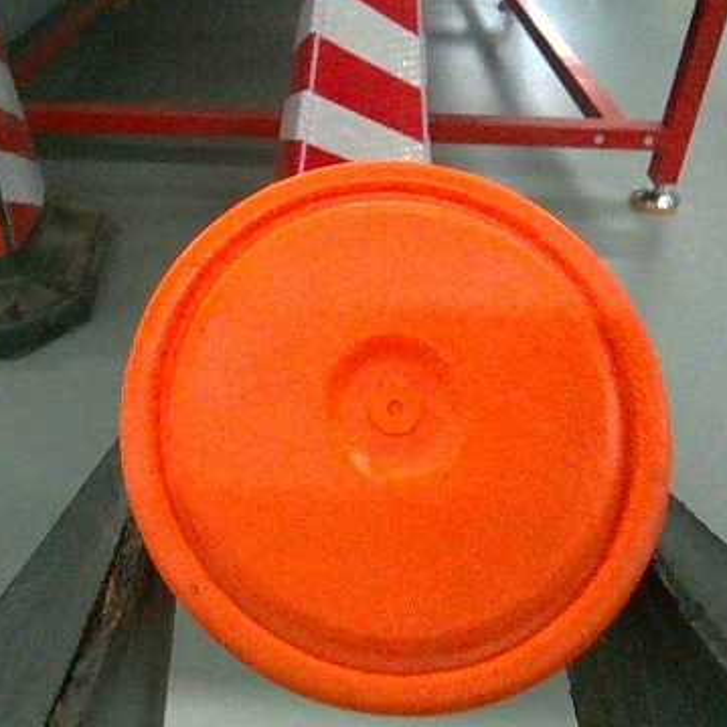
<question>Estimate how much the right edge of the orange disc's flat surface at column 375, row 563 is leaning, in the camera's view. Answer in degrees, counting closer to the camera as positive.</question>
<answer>-4</answer>
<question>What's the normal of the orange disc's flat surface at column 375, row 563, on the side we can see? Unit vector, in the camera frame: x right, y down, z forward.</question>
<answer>(0.05, -0.02, -1.00)</answer>
